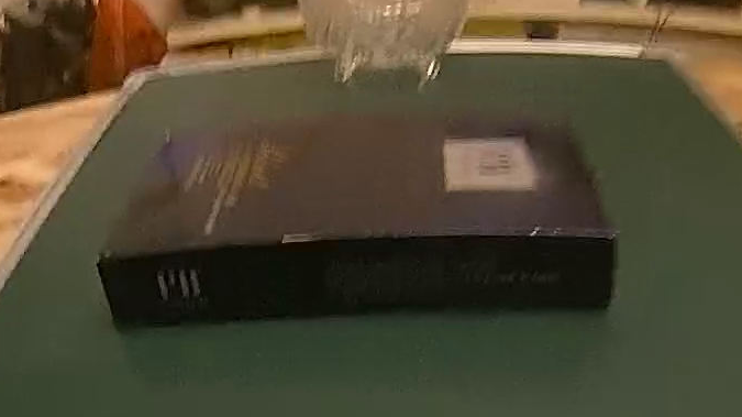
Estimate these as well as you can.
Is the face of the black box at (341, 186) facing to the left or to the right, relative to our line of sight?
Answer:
to the left
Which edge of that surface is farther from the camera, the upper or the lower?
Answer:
the upper edge
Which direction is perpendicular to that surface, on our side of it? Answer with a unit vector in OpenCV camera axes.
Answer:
[-0.08, -0.88, -0.48]
